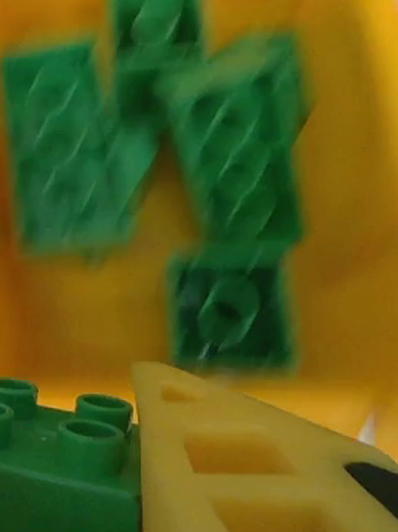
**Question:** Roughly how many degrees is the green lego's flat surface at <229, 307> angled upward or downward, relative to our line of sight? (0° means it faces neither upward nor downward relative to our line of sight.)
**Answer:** upward by 5 degrees

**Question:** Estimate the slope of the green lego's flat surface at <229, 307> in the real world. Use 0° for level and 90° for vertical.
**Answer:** 5 degrees

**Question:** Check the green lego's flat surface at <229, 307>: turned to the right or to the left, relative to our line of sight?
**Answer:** to the right

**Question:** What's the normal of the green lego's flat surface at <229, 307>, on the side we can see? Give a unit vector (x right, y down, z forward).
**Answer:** x=0.12, y=-0.14, z=-0.98

